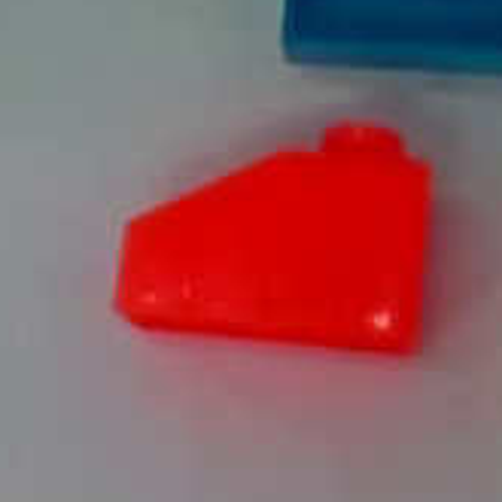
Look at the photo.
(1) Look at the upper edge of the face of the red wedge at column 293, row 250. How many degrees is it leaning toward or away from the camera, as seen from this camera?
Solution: 7° away from the camera.
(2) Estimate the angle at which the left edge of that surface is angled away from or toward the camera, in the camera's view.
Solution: 2° away from the camera.
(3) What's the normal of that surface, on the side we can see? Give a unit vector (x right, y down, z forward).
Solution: (-0.05, -0.13, -0.99)
